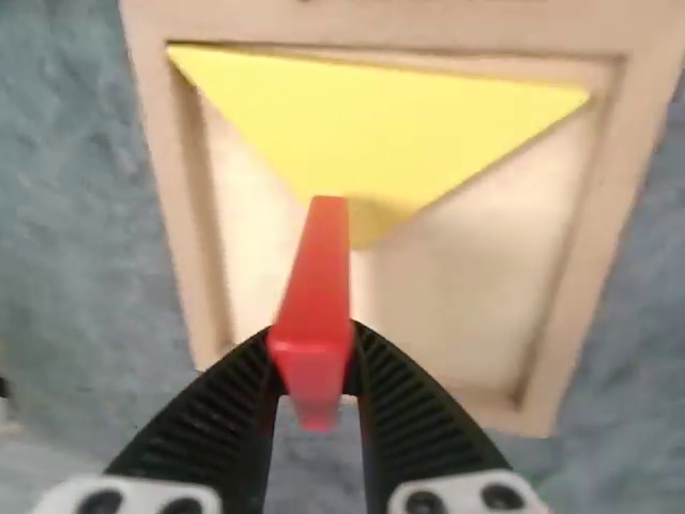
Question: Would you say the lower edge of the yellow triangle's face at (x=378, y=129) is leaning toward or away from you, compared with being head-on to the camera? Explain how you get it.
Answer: Normal (right, down, forward): [-0.21, 0.48, -0.85]
Result: away

